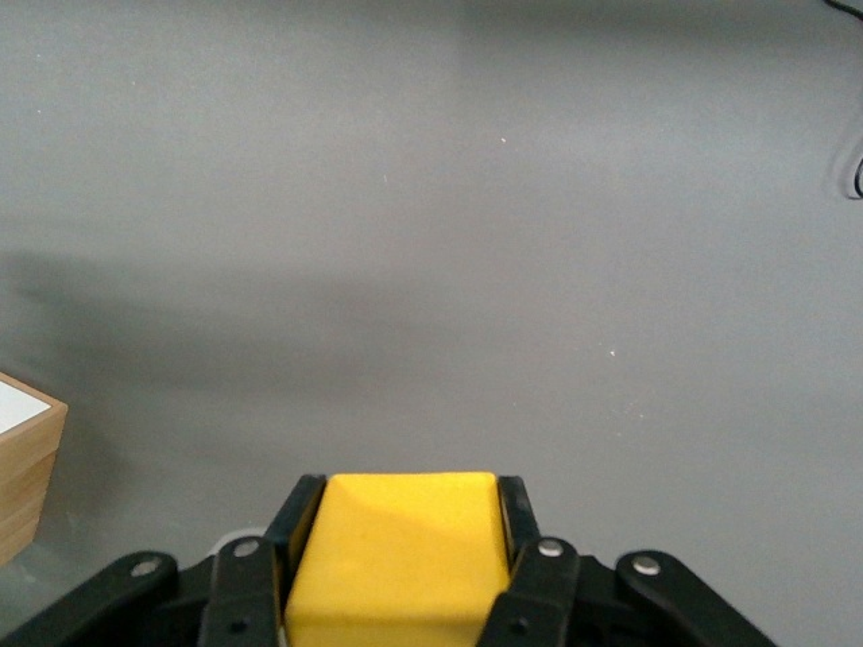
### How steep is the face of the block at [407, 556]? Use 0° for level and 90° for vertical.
88°

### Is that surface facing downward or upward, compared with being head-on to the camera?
up

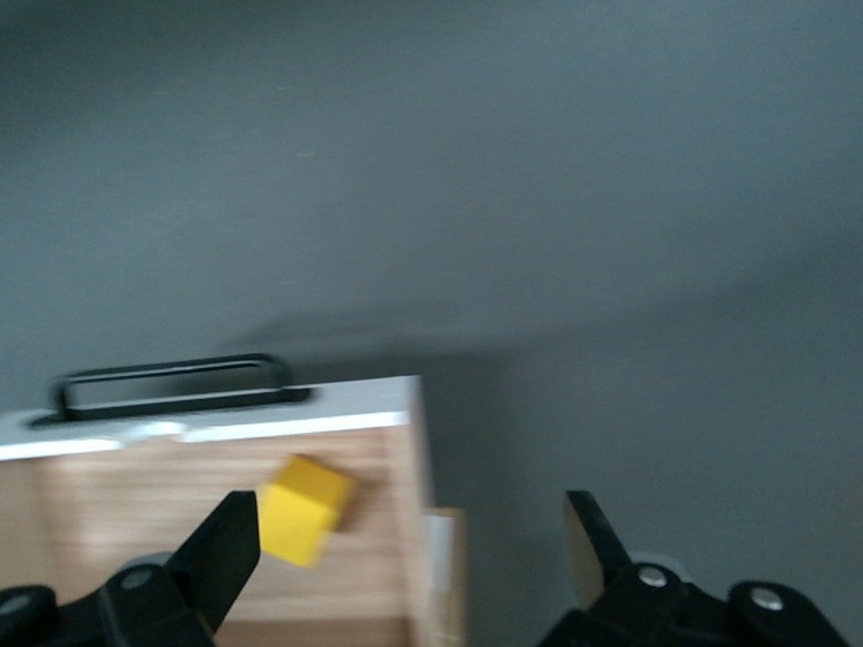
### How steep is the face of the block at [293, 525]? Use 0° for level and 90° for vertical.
9°

